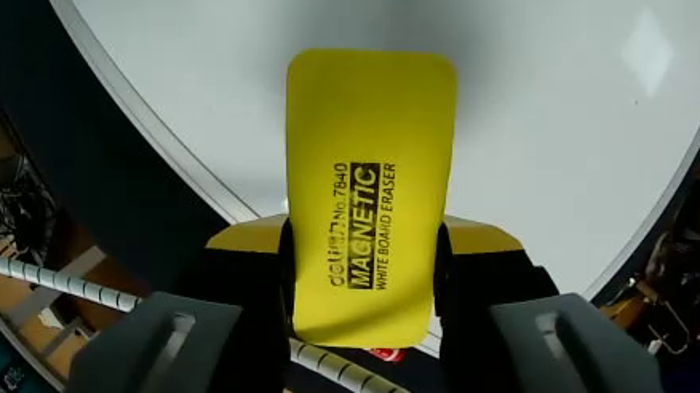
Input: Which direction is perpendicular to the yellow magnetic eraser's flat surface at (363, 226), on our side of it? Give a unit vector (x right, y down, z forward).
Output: [-0.01, 0.35, -0.93]
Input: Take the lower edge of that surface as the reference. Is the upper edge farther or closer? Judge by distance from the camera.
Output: closer
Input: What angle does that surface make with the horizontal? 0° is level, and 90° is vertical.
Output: 2 degrees
